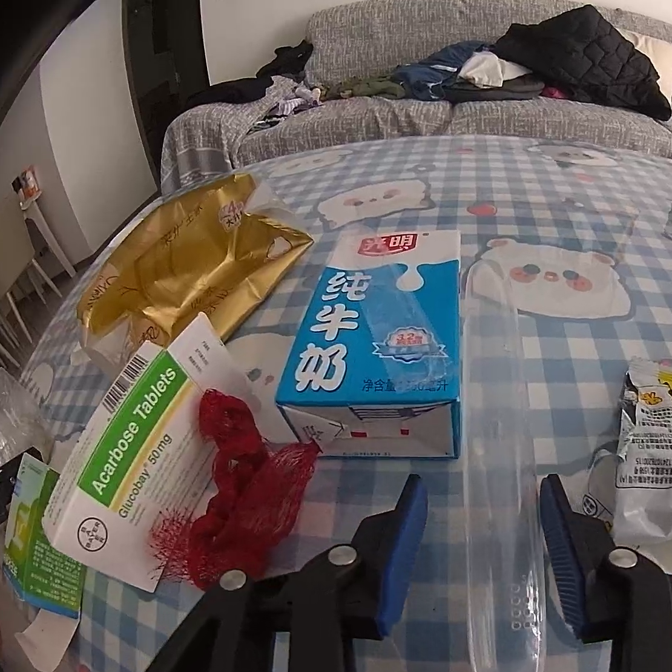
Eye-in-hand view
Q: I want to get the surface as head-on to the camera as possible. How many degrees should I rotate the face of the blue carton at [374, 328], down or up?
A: Turn it down by 47 deg
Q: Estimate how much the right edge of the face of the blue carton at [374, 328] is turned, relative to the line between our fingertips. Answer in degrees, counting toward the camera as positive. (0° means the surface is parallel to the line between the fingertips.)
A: -3
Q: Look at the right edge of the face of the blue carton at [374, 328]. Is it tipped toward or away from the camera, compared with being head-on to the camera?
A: Toward
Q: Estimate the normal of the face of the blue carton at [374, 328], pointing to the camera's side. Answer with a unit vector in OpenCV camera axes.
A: x=-0.25, y=-0.71, z=-0.66
